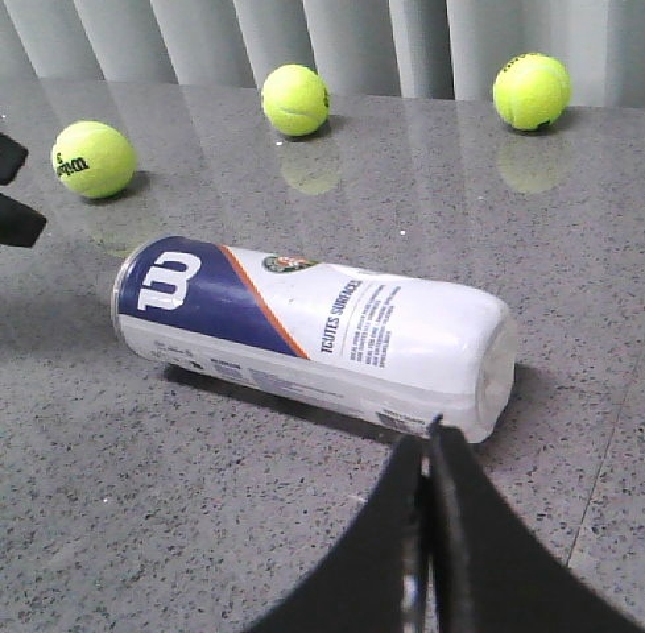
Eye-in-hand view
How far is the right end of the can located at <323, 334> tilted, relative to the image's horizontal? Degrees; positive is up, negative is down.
-12
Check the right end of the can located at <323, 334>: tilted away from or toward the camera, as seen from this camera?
toward the camera
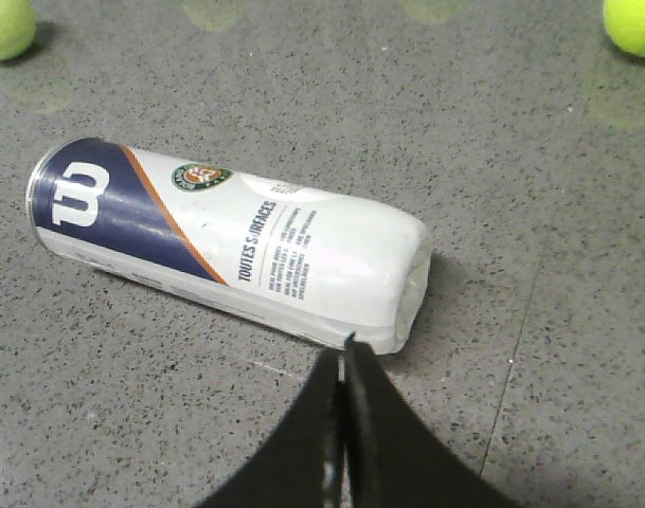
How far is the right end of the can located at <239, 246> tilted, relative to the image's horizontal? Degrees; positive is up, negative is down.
-17
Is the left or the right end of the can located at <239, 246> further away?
the left end
